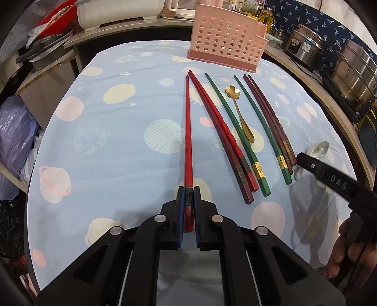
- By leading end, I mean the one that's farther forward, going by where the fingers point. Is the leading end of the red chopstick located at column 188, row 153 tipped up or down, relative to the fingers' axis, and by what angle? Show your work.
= Ends: upper column 187, row 75; lower column 189, row 232
Axis, lower to upper (right, down, forward): x=-0.01, y=-0.84, z=0.55
Fingers: x=-0.01, y=-0.27, z=0.96
Result: 41 degrees up
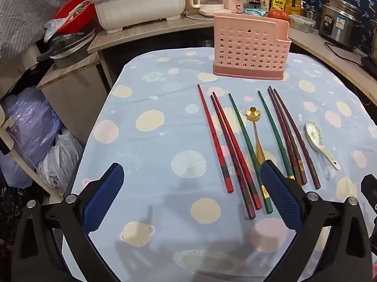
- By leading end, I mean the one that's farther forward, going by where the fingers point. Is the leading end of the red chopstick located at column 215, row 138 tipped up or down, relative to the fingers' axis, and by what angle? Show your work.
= Ends: upper column 197, row 84; lower column 231, row 193
Axis, lower to upper (right, down, forward): x=-0.13, y=-0.78, z=0.61
Fingers: x=0.00, y=-0.42, z=0.91
Result: 27 degrees up
